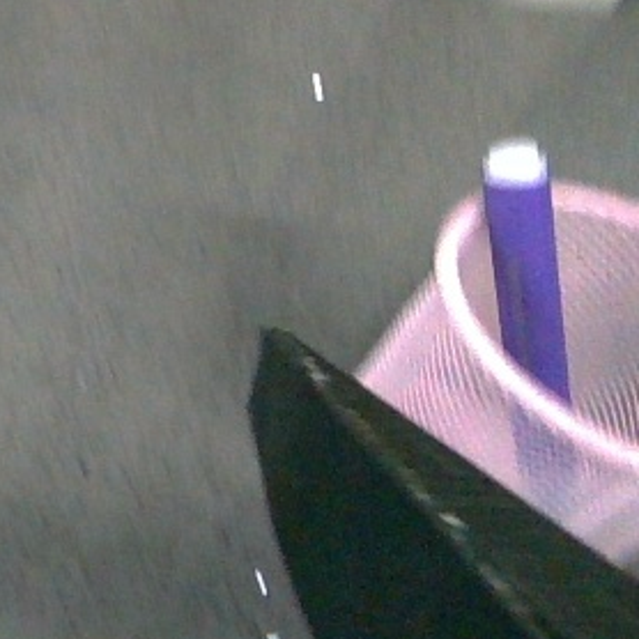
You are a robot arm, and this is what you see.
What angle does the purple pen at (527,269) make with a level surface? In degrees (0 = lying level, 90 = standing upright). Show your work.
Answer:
Ends: lower (541,402); upper (513,140)
Axis, upper to lower (right, down, forward): x=0.10, y=0.91, z=0.41
Up: x=0.33, y=-0.69, z=-0.65
Result: 58 degrees
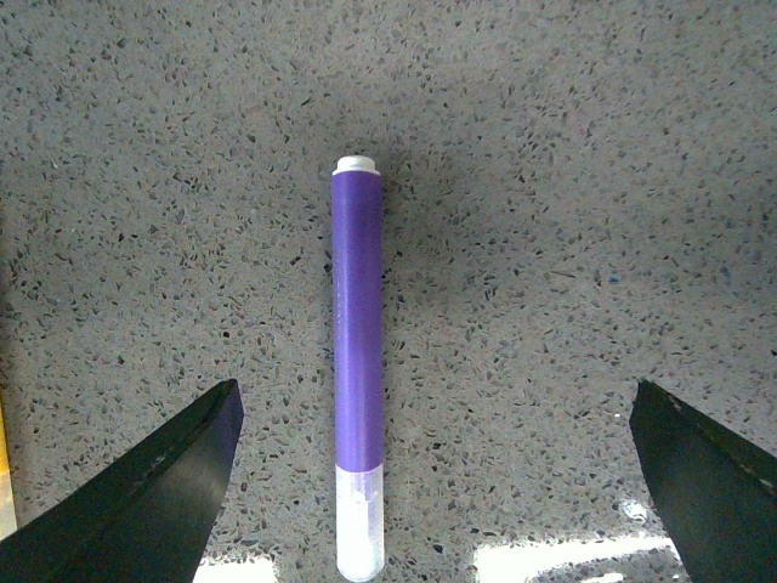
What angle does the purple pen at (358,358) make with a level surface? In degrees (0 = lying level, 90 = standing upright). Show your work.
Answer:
Ends: lower (362,581); upper (355,156)
Axis, upper to lower (right, down, forward): x=0.01, y=1.00, z=0.03
Up: x=0.02, y=-0.01, z=-1.00
Result: 2 degrees
